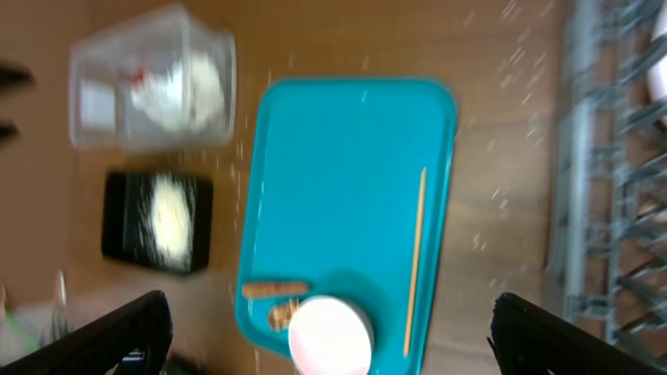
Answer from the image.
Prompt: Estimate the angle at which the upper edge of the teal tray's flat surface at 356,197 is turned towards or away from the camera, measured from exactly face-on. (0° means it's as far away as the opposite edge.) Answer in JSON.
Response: {"direction": "none", "degrees": 0}

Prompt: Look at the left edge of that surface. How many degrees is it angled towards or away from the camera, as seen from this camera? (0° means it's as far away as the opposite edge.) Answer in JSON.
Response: {"direction": "away", "degrees": 23}

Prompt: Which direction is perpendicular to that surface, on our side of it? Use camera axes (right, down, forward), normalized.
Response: [-0.45, -0.03, -0.89]

